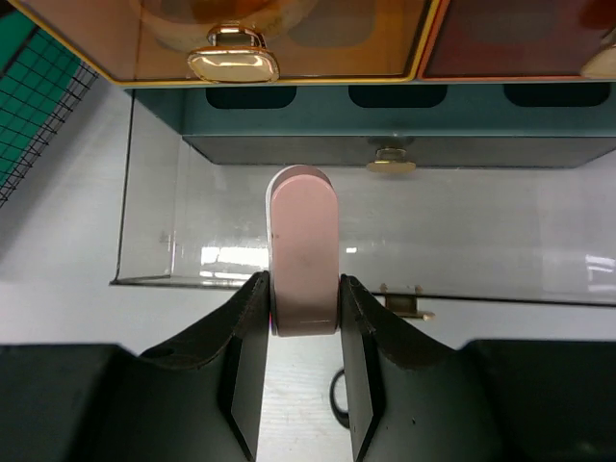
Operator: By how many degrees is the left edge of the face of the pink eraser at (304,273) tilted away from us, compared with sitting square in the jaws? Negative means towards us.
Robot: -4
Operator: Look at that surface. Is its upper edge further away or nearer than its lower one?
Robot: nearer
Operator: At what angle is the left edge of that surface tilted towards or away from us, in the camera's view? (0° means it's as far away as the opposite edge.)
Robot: 3 degrees towards
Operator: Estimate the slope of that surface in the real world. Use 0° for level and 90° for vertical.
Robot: 21 degrees
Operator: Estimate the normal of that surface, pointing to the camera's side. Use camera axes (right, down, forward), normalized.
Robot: (0.06, 0.24, -0.97)
